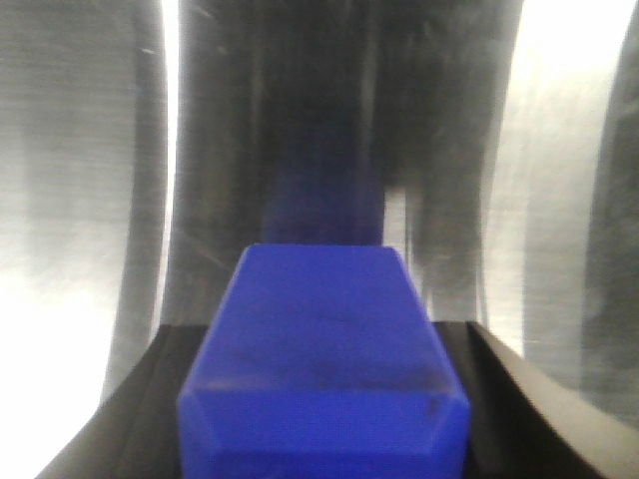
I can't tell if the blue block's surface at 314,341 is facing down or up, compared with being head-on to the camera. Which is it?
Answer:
up
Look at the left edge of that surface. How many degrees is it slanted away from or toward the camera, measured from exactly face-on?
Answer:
0 degrees
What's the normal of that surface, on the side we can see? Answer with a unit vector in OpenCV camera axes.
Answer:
(0.01, -0.95, -0.32)
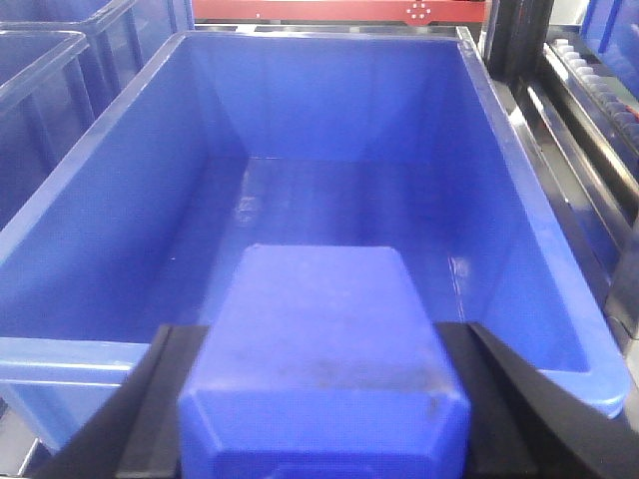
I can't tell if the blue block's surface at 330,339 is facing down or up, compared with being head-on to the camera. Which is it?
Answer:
up
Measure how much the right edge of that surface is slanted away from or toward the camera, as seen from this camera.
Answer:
3 degrees away
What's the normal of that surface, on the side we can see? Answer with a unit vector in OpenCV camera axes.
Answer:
(0.02, -0.91, -0.42)
